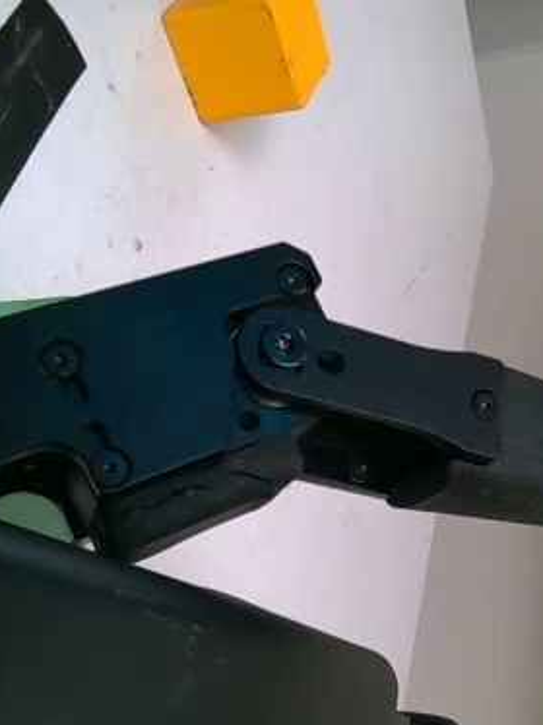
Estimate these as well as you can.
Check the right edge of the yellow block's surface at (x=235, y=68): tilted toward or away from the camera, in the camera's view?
toward
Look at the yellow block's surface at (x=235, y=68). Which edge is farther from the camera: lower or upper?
lower
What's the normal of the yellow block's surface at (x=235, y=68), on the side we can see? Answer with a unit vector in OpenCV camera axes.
(-0.27, 0.72, -0.64)
